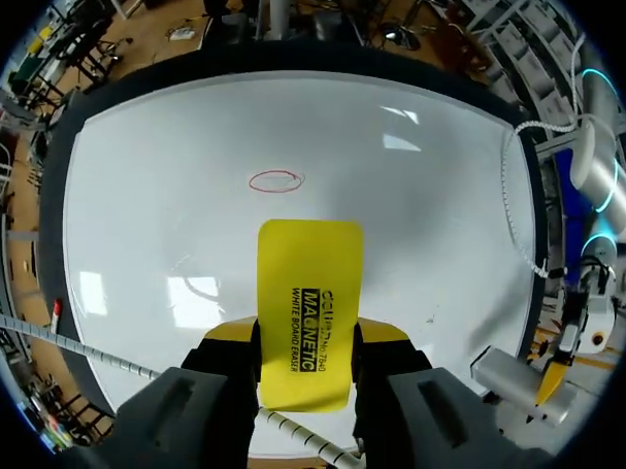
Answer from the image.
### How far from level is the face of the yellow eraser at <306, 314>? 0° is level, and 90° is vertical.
7°

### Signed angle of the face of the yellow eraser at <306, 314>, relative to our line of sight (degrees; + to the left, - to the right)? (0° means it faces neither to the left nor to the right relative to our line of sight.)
0

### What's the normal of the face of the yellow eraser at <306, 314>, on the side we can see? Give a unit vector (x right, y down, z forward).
[0.03, -0.10, -0.99]

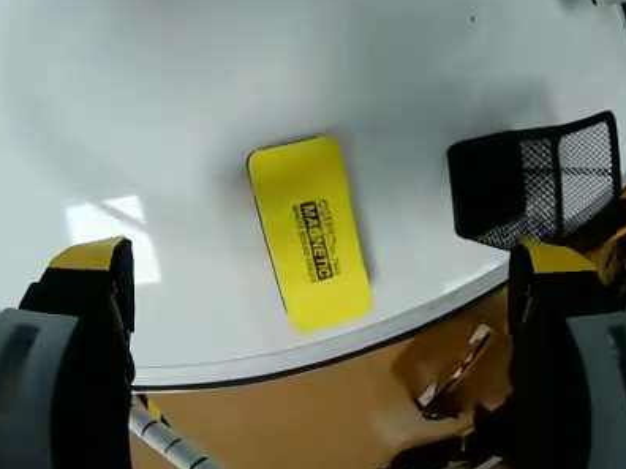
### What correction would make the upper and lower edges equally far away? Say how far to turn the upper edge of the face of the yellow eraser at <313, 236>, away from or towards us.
turn it 14° away from us

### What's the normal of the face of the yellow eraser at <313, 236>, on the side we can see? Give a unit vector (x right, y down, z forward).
[0.19, 0.24, -0.95]

